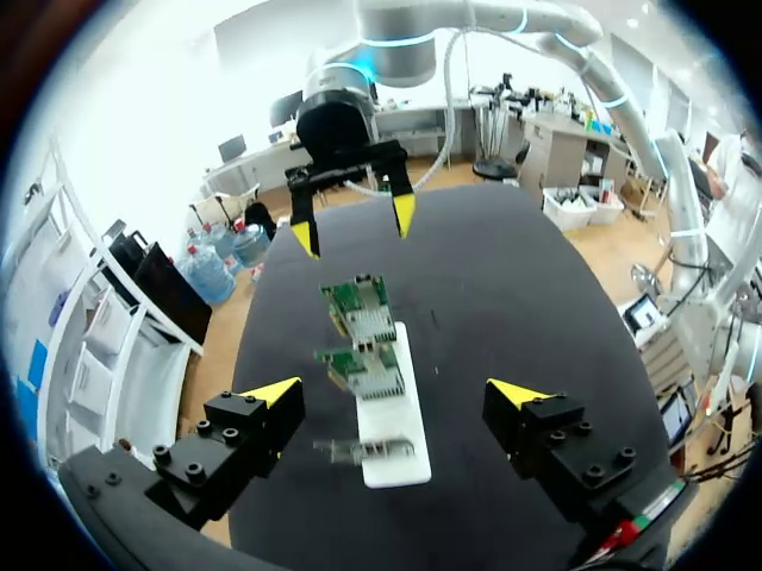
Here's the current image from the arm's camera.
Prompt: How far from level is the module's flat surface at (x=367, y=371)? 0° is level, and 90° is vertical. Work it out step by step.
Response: Normal (right, down, forward): [0.09, 0.70, -0.71]
Up: [-0.18, -0.66, -0.73]
Result: 88°.

